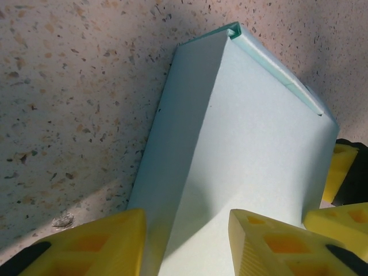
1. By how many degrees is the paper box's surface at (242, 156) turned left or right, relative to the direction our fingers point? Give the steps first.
Normal (right, down, forward): x=0.60, y=0.13, z=-0.79
Fingers: x=0.02, y=-0.46, z=0.89
Result: Right by 40 deg
